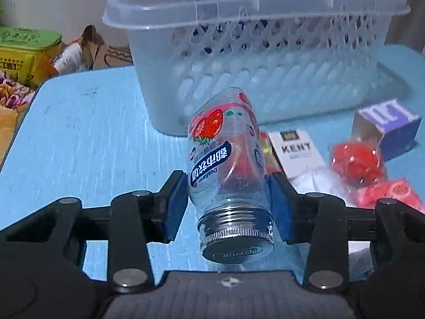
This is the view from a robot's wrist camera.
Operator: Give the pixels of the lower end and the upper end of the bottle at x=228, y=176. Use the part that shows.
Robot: x=235, y=264 and x=222, y=88
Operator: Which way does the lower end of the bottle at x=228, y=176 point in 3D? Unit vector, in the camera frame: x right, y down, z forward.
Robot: x=0.04, y=0.83, z=-0.55
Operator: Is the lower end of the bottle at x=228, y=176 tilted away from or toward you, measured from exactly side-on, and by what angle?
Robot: 33° toward
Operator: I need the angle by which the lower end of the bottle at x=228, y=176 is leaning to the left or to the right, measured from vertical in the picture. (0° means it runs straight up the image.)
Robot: 4° right
